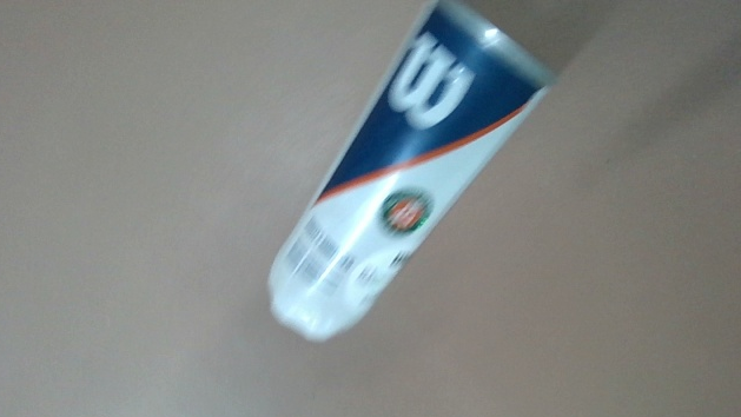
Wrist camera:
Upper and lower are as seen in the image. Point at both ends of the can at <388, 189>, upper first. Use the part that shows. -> <500, 29> and <290, 329>
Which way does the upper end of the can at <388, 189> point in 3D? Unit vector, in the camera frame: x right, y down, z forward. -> [0.52, -0.75, -0.41]
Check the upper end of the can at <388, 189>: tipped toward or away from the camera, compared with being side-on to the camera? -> Toward the camera.
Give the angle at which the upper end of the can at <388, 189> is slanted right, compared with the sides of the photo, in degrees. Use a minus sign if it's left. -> 35
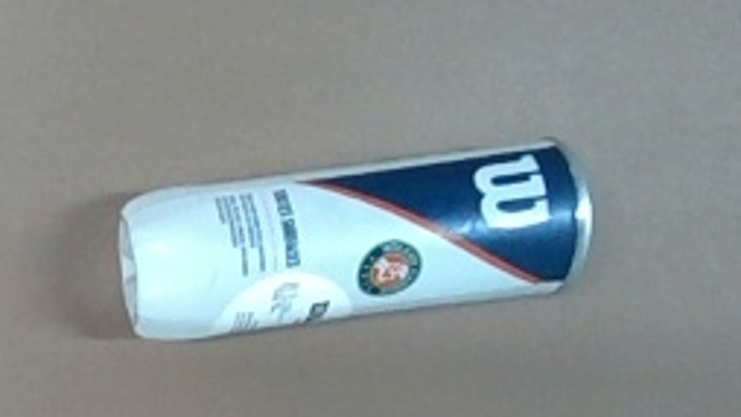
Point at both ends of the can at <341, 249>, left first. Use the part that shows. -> <120, 281> and <591, 213>
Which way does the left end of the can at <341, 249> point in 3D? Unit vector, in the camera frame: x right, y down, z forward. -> [-0.94, 0.11, -0.32]
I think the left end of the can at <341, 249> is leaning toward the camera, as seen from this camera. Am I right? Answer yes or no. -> Yes.
